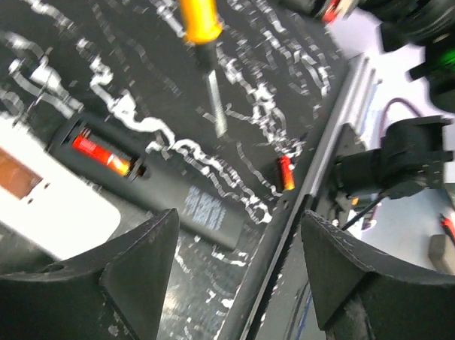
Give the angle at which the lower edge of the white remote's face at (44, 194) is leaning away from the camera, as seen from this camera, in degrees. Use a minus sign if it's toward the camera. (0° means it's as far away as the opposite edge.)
-8
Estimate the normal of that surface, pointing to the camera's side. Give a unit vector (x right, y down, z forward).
[0.59, -0.20, -0.78]
